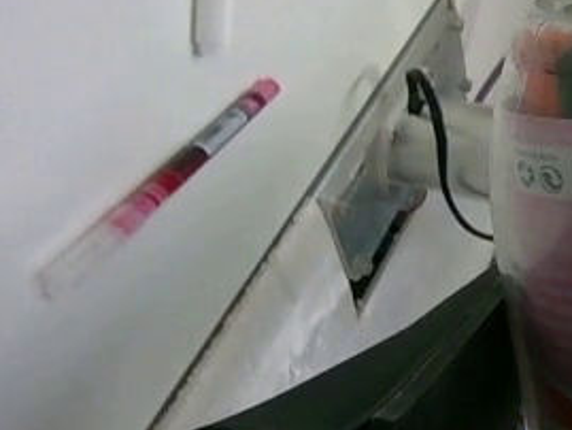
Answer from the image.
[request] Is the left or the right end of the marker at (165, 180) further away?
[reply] the right end
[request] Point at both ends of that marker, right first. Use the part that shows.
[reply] (273, 80) and (43, 293)
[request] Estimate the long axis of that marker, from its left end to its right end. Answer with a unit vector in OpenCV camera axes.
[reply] x=0.51, y=-0.65, z=0.56
